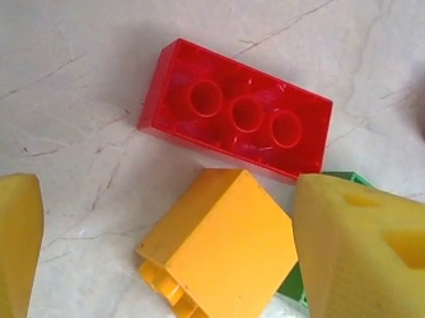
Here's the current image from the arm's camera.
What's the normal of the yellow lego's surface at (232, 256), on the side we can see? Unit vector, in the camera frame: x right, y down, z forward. [0.39, -0.02, -0.92]
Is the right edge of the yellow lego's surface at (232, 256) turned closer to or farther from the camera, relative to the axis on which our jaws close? Farther
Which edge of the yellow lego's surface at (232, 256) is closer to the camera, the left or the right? Left
